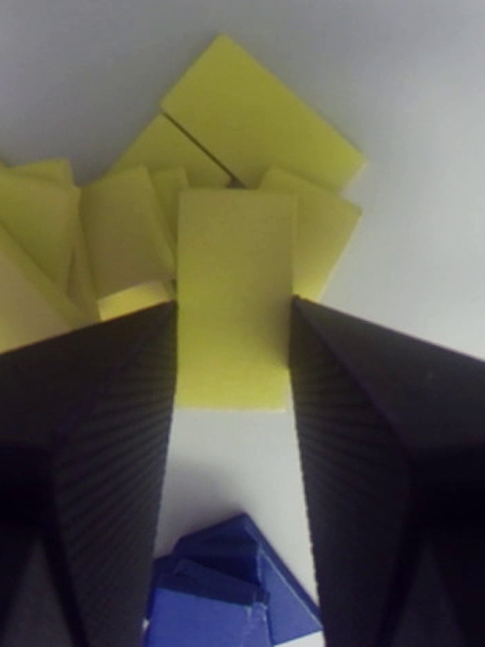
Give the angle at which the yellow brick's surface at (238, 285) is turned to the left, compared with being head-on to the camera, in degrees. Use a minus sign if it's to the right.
-2
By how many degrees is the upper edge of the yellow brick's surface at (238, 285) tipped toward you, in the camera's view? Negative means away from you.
11
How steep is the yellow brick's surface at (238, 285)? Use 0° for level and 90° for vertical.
10°
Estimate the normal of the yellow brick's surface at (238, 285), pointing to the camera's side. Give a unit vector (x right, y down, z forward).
[0.04, 0.24, -0.97]
